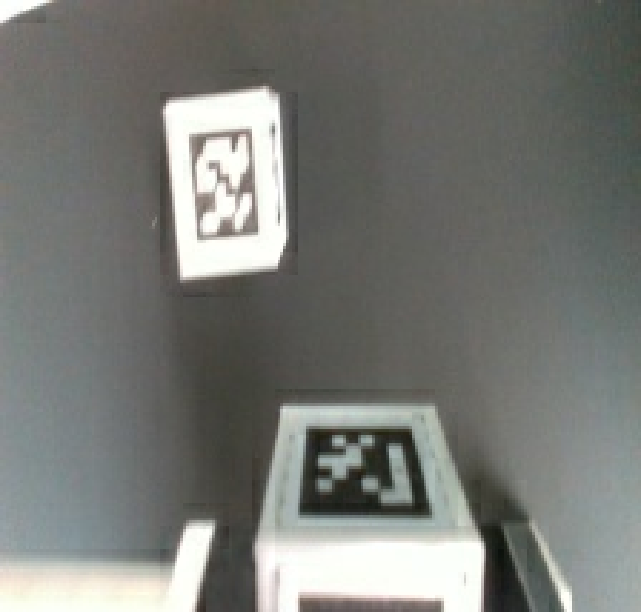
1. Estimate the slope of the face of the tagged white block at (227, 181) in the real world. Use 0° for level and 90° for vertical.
0°
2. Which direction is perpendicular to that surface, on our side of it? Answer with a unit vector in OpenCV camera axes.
x=-0.01, y=0.23, z=-0.97
